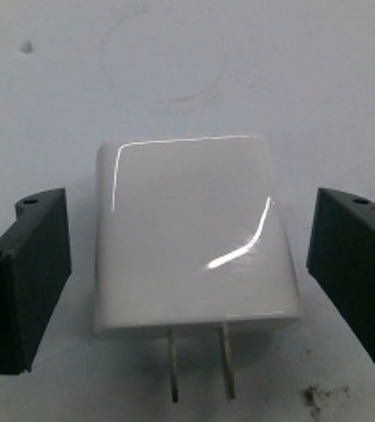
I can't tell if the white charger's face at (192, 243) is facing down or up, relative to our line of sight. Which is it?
Up.
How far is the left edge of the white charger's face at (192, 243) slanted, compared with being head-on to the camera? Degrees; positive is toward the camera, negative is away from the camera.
3
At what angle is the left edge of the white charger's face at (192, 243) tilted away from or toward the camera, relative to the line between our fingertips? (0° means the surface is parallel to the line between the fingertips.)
Away from the camera by 2°.
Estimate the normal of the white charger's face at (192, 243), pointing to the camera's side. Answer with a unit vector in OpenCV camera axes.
x=0.04, y=-0.40, z=-0.92
